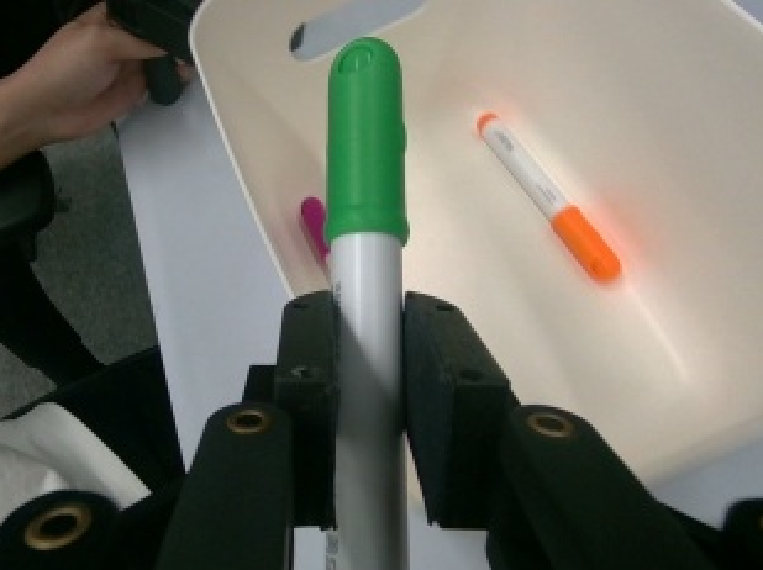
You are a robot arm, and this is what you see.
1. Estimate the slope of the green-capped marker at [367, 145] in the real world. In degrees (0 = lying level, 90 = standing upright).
8 degrees
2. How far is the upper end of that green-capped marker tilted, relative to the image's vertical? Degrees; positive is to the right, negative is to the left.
-1
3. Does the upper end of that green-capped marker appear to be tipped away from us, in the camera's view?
Yes
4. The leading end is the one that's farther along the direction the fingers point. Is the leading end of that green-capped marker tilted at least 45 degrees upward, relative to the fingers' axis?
Yes
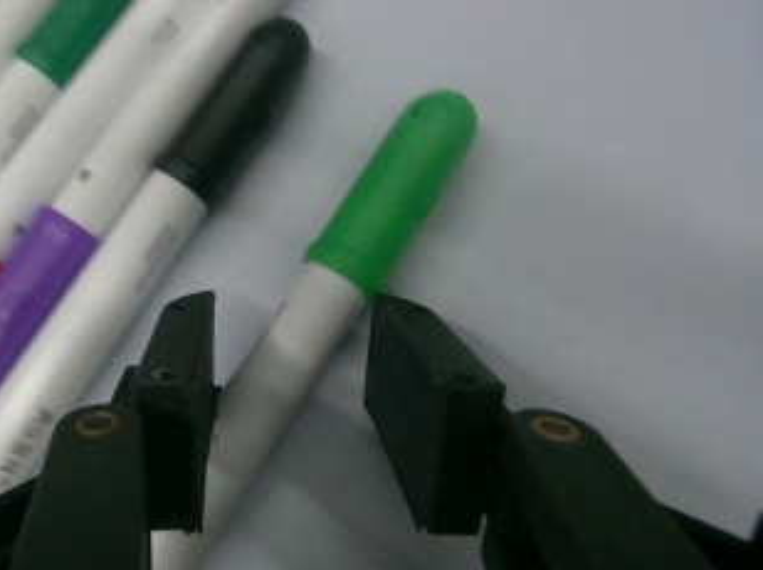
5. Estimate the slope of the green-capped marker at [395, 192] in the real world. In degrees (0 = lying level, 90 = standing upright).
2 degrees
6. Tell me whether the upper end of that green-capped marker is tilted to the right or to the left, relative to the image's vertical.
Right
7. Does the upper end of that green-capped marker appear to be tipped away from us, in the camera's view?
Yes
